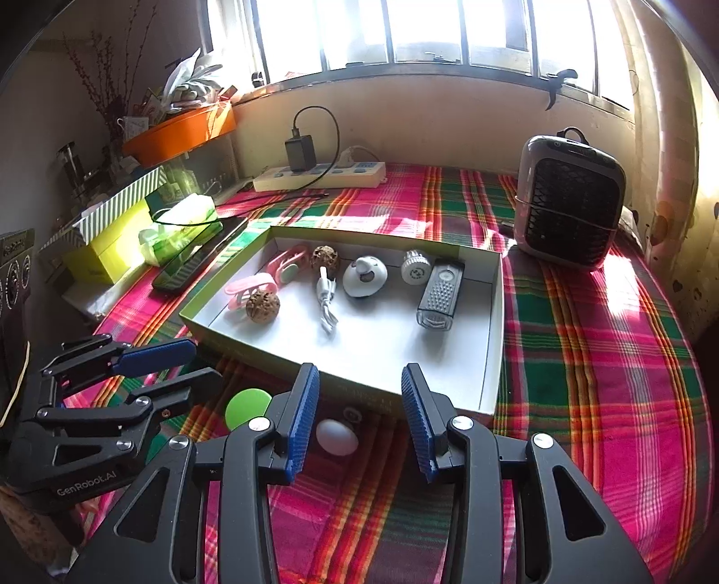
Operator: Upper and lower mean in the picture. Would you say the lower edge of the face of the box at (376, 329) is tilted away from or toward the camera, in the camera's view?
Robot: Toward the camera.
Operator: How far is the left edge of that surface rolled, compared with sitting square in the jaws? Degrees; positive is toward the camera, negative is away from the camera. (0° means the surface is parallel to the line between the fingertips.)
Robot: -7
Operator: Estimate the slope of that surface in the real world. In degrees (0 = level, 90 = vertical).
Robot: 1°.
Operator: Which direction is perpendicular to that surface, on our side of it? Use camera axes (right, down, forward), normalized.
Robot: (-0.12, -0.72, -0.68)
